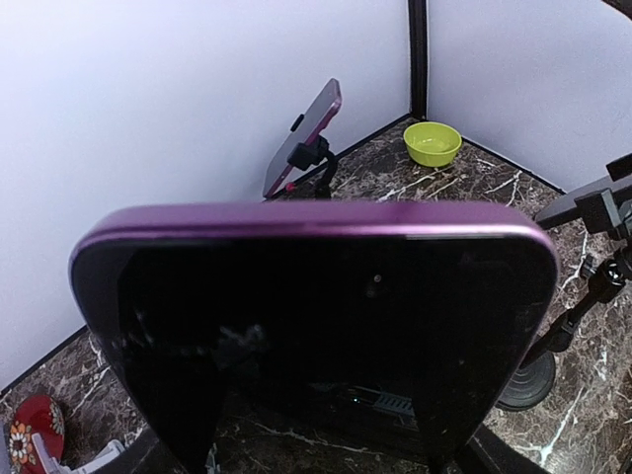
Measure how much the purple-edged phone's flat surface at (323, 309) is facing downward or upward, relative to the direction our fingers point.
5 degrees down.

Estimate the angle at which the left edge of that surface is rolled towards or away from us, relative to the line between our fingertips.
1 degree away.

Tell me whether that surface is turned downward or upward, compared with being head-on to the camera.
Down.

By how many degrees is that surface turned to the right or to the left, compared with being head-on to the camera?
1 degree right.

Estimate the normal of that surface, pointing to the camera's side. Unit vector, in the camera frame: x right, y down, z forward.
x=0.00, y=0.48, z=-0.88

